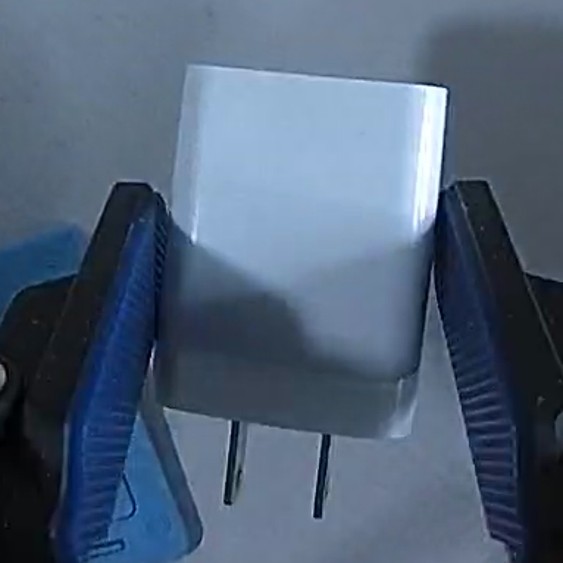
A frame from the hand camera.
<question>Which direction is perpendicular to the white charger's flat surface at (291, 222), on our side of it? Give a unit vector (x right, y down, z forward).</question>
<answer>x=-0.10, y=0.09, z=-0.99</answer>
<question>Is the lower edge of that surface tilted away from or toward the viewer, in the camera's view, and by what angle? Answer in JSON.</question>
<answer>{"direction": "away", "degrees": 1}</answer>
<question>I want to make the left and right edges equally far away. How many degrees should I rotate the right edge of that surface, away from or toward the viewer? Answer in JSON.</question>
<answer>{"turn": "away", "degrees": 5}</answer>
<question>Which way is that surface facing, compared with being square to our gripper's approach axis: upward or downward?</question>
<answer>Up</answer>
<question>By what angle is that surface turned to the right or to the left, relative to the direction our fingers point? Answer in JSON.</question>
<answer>{"direction": "left", "degrees": 6}</answer>
